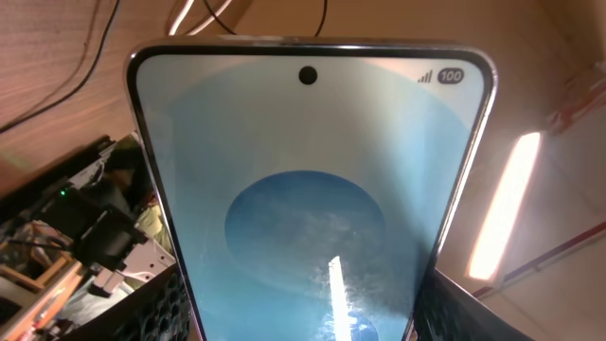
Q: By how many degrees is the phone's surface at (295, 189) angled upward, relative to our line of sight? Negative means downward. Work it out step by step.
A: Normal (right, down, forward): (-0.03, 0.47, -0.88)
Result: -31
